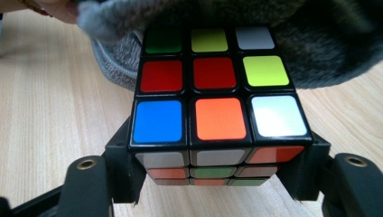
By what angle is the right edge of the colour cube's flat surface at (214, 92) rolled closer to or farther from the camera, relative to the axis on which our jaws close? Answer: 2° closer to the camera
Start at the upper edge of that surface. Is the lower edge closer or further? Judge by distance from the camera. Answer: Closer
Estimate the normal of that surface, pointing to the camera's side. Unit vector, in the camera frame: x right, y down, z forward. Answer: x=-0.03, y=-0.45, z=-0.89
